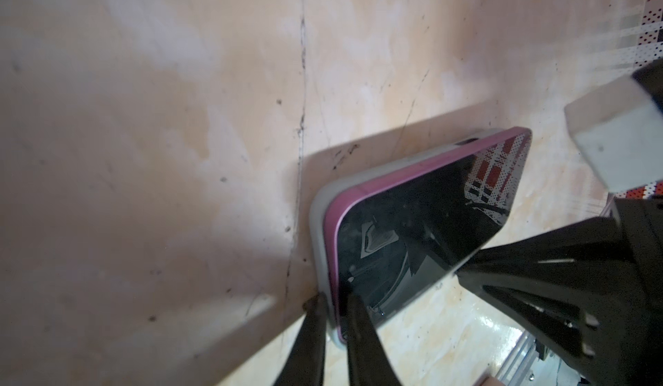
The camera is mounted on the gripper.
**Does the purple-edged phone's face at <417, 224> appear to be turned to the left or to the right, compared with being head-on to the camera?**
To the right

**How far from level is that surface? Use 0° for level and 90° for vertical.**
6°

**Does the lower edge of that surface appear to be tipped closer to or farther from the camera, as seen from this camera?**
Farther from the camera

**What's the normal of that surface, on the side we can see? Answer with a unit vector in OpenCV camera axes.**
(0.50, 0.34, -0.79)

